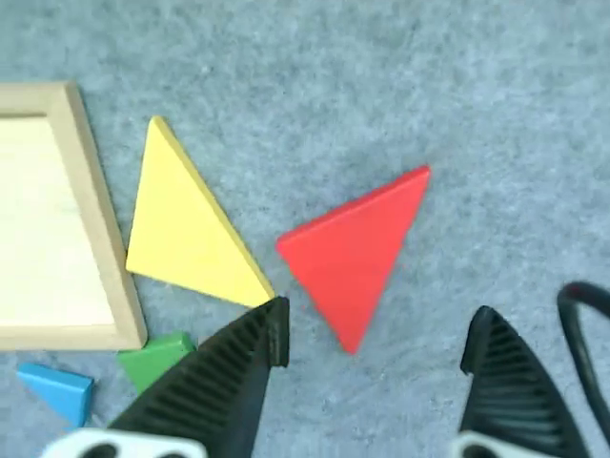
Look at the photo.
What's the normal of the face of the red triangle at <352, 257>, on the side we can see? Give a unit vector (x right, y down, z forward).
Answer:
x=-0.06, y=0.45, z=-0.89
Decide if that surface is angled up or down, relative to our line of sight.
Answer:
down
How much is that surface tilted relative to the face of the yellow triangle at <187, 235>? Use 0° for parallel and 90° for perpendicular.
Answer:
1°
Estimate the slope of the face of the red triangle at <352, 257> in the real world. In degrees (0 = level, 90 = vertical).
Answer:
0°
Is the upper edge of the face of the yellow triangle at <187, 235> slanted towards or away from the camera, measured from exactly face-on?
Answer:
towards
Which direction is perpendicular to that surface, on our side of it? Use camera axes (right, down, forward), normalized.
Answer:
x=-0.05, y=0.43, z=-0.90
